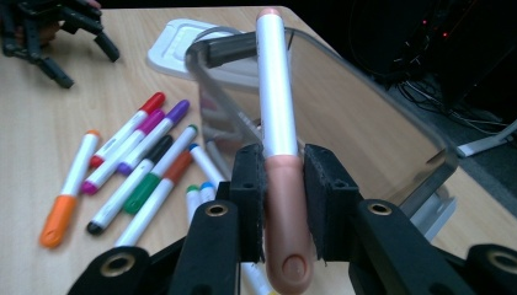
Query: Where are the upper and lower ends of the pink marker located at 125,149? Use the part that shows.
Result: 161,110 and 84,192
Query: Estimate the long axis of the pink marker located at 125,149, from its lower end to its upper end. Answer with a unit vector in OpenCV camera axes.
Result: [0.34, -0.70, 0.63]
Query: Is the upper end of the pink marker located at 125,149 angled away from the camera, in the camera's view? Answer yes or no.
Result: Yes.
